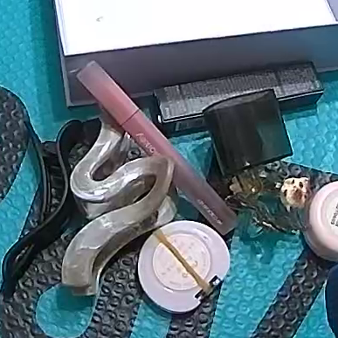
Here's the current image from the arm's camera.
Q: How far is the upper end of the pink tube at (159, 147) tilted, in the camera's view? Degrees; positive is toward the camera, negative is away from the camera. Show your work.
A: Ends: upper (83, 66); lower (233, 228)
Axis, lower to upper (right, down, forward): [-0.67, -0.73, -0.14]
Result: 6
